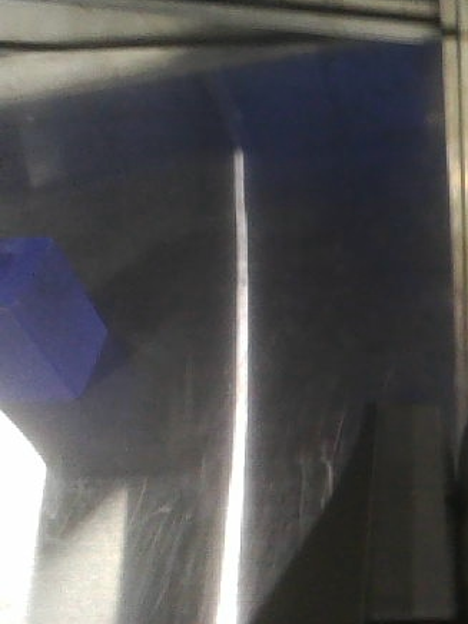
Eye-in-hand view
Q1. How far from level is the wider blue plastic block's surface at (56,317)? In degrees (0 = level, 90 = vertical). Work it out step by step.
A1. Normal (right, down, forward): x=0.89, y=0.08, z=-0.44
Up: x=-0.24, y=-0.68, z=-0.69
Result: 88°

